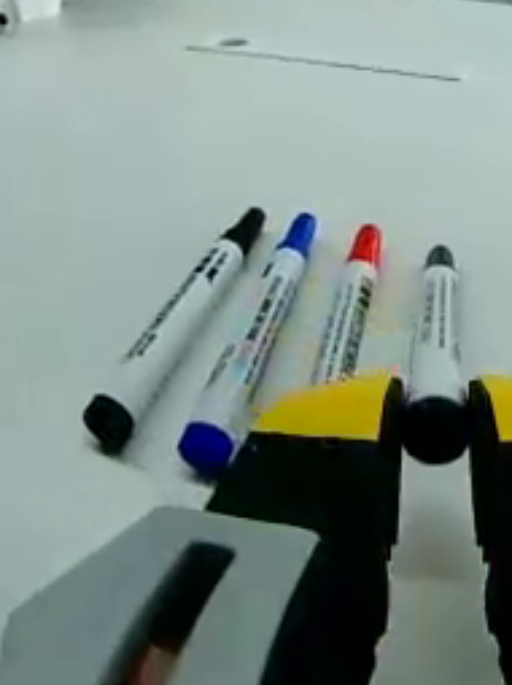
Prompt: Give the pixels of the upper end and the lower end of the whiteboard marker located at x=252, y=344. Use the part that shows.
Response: x=312, y=216 and x=195, y=472

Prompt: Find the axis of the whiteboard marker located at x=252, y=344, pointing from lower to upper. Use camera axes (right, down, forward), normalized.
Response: (0.30, -0.65, 0.70)

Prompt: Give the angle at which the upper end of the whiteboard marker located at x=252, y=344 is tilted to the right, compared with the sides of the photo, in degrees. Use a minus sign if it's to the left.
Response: 25

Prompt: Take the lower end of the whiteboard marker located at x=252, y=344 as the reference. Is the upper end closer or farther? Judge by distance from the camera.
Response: Farther.

